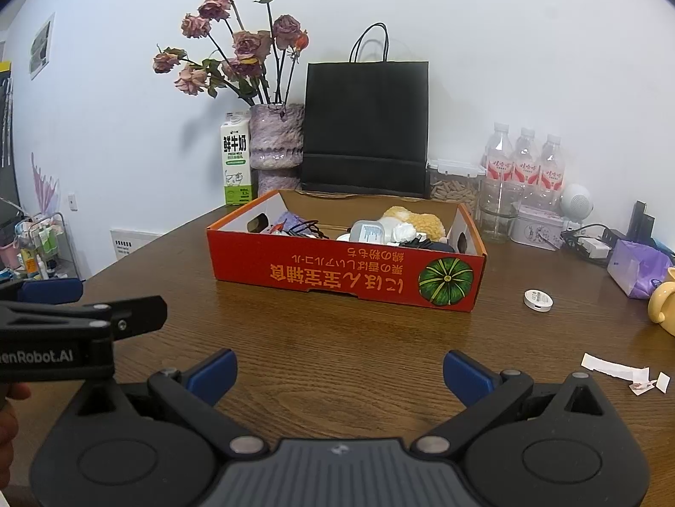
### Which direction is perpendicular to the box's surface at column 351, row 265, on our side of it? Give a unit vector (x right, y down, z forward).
(-0.23, 0.43, -0.87)

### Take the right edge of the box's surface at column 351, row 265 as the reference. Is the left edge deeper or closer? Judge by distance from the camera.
deeper

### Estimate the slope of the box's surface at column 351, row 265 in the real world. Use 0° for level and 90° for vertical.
87°

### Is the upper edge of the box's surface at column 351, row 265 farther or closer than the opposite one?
closer

